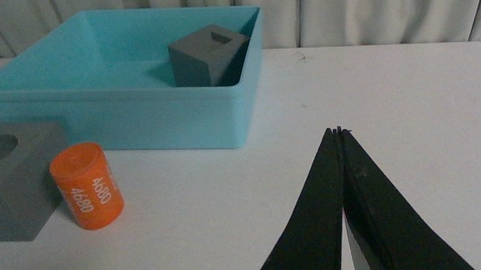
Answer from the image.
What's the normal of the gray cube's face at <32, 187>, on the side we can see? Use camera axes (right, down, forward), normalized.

x=0.98, y=0.00, z=-0.20

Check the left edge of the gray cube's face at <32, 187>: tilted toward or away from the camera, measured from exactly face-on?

Toward

